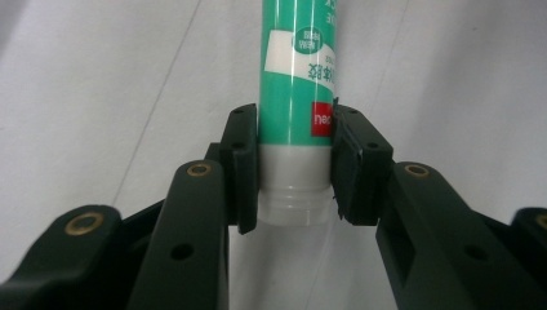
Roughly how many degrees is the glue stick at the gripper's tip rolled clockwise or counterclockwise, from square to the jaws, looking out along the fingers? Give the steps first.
Ends: upper [298, 0]; lower [294, 225]
Axis, lower to upper (right, down, forward): x=0.01, y=-1.00, z=-0.08
Fingers: x=0.00, y=-0.30, z=0.95
Result: clockwise by 1 degree
